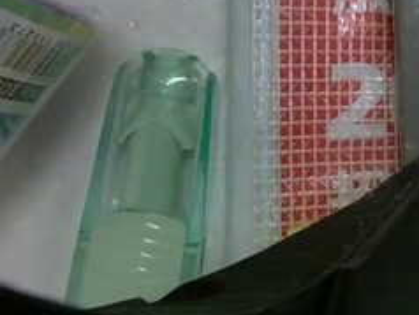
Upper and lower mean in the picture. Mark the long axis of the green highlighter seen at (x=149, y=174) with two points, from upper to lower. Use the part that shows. (x=169, y=49) and (x=129, y=307)
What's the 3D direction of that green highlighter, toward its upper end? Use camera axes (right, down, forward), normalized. x=0.11, y=-0.99, z=-0.01
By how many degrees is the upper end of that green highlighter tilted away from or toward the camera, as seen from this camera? toward the camera by 2°
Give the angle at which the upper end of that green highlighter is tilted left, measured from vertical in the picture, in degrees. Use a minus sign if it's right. -9
